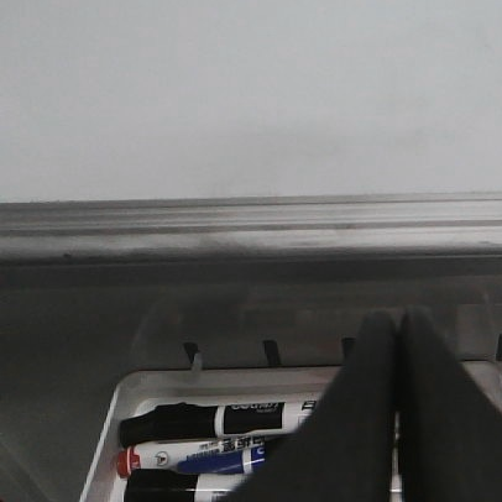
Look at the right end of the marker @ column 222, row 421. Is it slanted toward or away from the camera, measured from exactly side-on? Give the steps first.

Ends: right column 316, row 416; left column 119, row 426
Axis, left to right (right, down, forward): (0.96, -0.04, -0.27)
Result: toward

